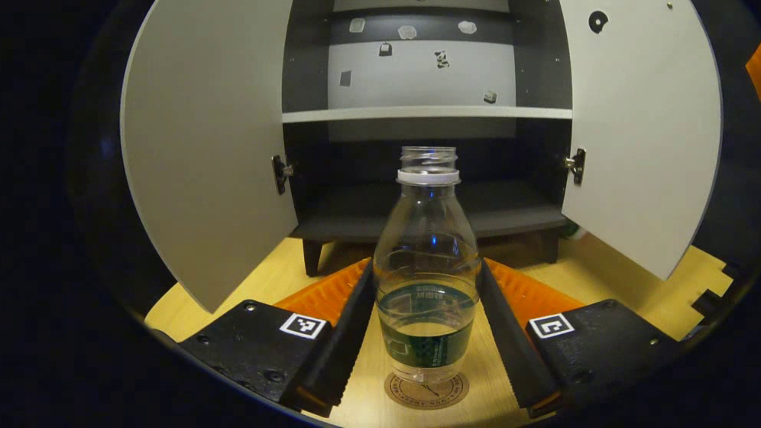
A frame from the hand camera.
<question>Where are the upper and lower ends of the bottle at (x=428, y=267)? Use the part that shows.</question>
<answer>(x=423, y=146) and (x=435, y=383)</answer>
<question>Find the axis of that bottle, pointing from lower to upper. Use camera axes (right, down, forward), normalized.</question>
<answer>x=-0.05, y=-0.99, z=-0.16</answer>
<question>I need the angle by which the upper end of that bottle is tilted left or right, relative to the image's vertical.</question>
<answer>3 degrees left</answer>
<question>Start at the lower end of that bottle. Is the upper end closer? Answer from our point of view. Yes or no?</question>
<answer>yes</answer>
